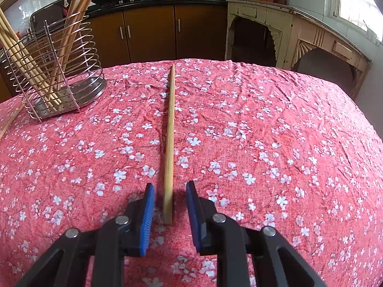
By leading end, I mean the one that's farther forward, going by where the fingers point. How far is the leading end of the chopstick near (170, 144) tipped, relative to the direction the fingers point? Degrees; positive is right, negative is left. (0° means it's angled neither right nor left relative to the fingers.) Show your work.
Ends: upper (173, 64); lower (167, 224)
Axis, lower to upper (right, down, forward): (-0.06, -0.75, 0.66)
Fingers: (-0.12, -0.23, 0.96)
Result: 2

